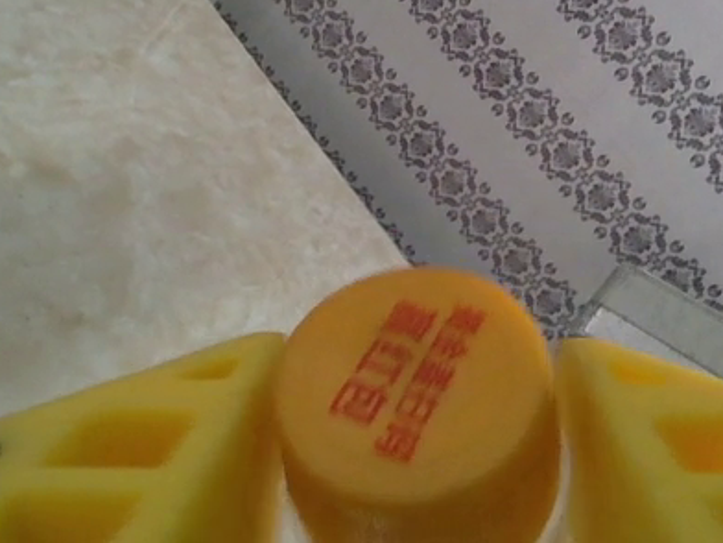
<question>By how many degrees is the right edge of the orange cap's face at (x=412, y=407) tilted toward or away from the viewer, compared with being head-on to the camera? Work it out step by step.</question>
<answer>Normal (right, down, forward): [-0.12, -0.61, -0.78]
Result: 5° toward</answer>
